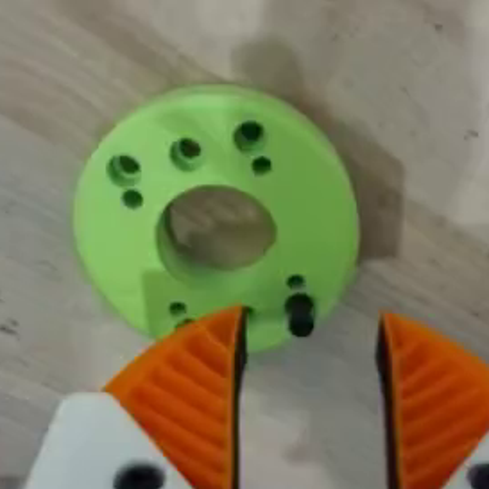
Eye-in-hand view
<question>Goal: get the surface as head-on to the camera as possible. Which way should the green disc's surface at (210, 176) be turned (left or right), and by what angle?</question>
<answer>Turn it 6 degrees right.</answer>
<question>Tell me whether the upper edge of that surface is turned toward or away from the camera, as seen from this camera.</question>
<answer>Toward.</answer>
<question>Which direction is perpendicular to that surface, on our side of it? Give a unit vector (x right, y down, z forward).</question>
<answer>[-0.05, 0.42, -0.91]</answer>
